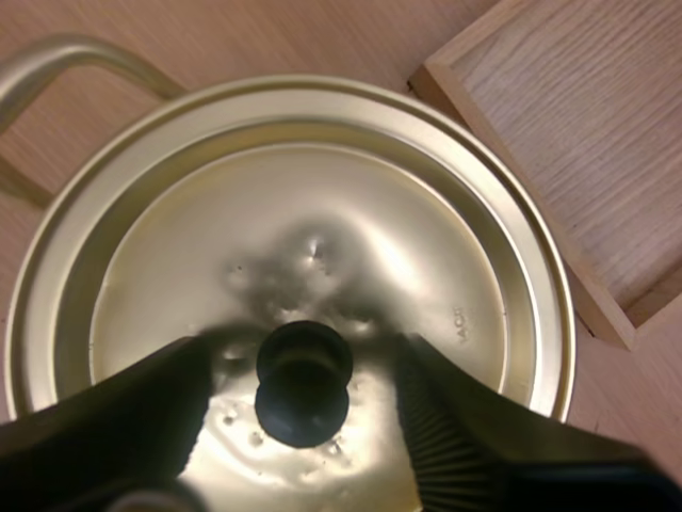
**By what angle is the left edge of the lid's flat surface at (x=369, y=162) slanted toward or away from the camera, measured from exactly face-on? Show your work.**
Normal (right, down, forward): x=0.05, y=0.13, z=-0.99
Result: 7° toward.

